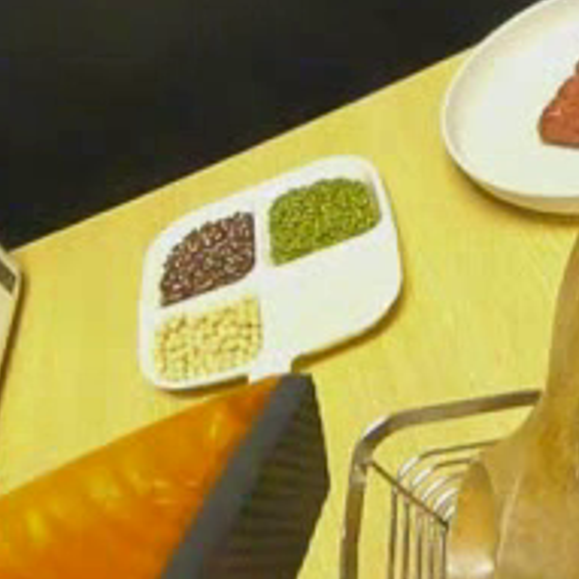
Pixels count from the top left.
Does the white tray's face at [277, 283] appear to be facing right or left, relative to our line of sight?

left

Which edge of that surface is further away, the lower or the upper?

the upper edge

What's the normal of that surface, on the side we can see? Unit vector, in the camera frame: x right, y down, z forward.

[-0.48, -0.62, -0.63]

